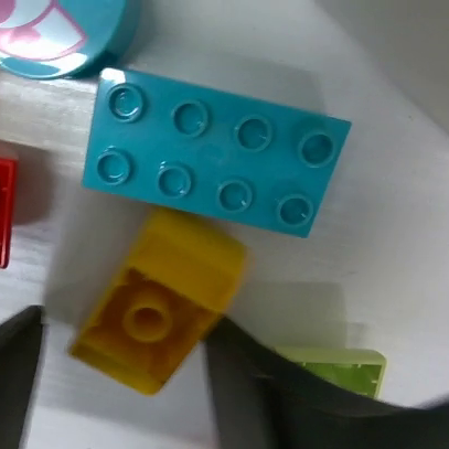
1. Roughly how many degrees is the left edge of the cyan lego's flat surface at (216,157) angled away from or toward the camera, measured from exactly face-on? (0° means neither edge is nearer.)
Toward the camera by 5 degrees.
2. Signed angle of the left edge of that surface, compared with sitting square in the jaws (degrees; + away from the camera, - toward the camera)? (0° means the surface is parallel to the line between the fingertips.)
4
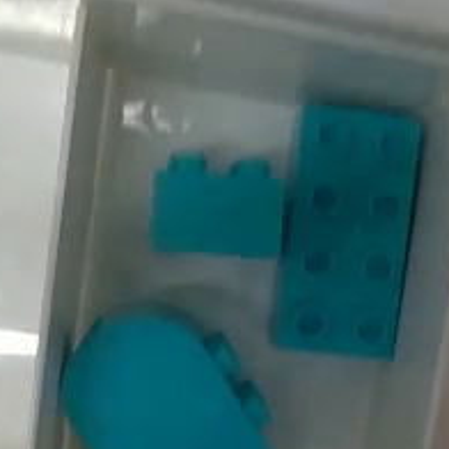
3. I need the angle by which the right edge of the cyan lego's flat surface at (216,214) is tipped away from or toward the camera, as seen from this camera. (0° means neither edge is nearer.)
Away from the camera by 3 degrees.
